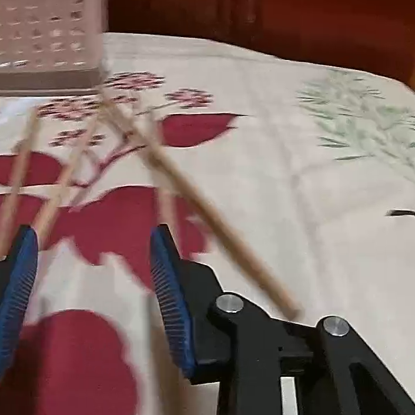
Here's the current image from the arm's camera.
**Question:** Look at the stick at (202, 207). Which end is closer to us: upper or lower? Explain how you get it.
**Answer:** Ends: upper (103, 98); lower (296, 316)
Axis, lower to upper (right, down, forward): x=-0.53, y=-0.58, z=0.62
Result: Lower

